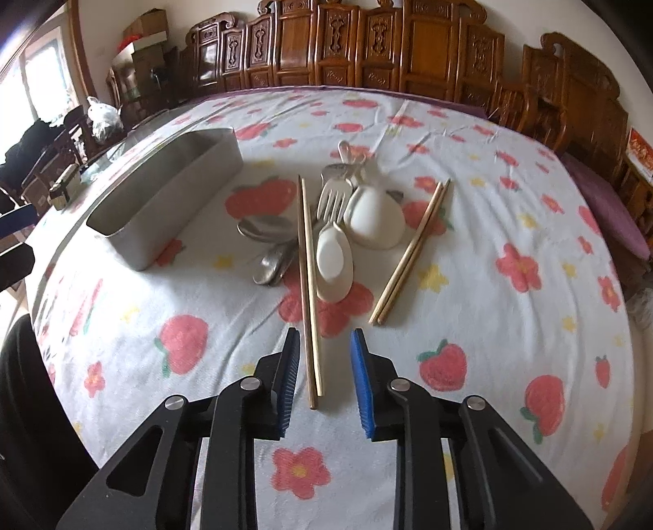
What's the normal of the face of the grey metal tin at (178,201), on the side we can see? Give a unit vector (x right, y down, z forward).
x=0.93, y=0.28, z=-0.24
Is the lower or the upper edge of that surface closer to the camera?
upper
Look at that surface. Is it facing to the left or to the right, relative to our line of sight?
right
